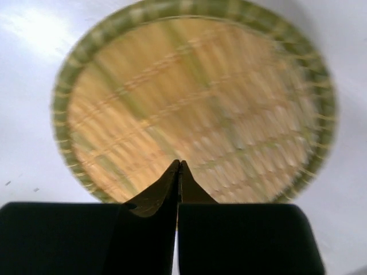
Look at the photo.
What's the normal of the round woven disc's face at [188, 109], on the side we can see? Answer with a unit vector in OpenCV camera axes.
[0.04, 0.51, -0.86]
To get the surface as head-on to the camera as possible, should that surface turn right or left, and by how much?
turn it left by 4°
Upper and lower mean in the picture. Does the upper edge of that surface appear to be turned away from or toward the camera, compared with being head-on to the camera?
toward the camera
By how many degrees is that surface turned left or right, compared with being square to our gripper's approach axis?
right by 4°
